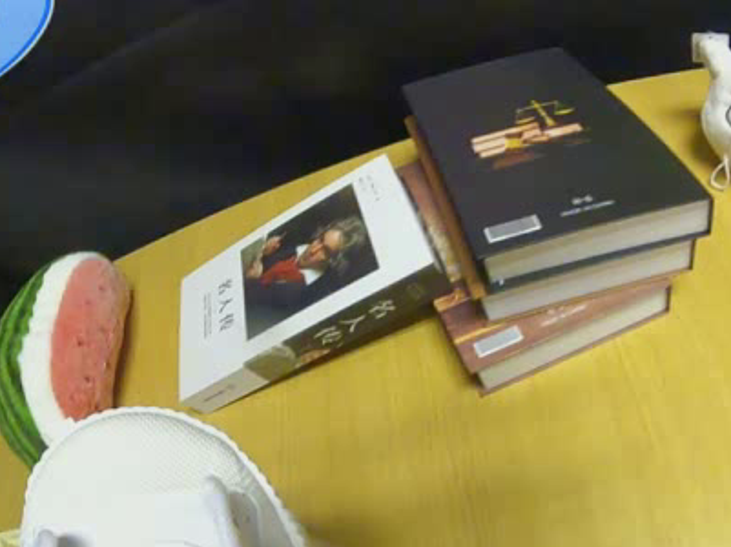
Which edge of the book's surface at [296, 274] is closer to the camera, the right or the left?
The right edge
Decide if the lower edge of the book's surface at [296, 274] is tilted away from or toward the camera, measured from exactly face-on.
Toward
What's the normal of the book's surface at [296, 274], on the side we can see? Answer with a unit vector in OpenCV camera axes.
(-0.51, -0.55, -0.67)
